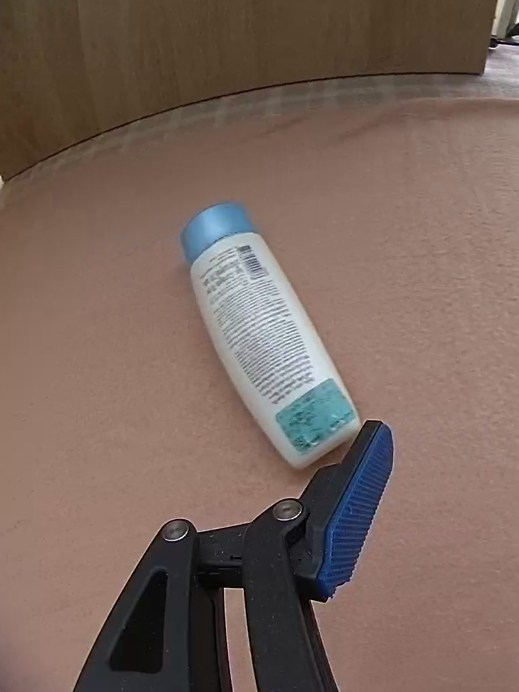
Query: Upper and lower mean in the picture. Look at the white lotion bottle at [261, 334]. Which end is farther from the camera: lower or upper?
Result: upper
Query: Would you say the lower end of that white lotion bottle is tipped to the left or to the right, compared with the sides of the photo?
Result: right
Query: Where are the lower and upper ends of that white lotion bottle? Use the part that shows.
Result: [329, 453] and [208, 207]
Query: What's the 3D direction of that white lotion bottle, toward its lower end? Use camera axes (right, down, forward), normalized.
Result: (0.42, 0.80, -0.43)
